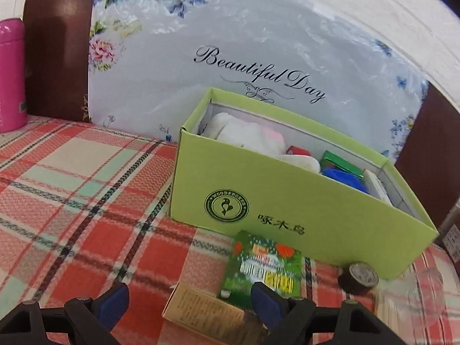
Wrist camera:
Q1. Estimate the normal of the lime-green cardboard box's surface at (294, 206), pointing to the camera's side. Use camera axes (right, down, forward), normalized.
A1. [-0.09, 0.53, -0.84]

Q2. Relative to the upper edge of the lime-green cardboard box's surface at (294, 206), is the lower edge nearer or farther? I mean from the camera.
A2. farther

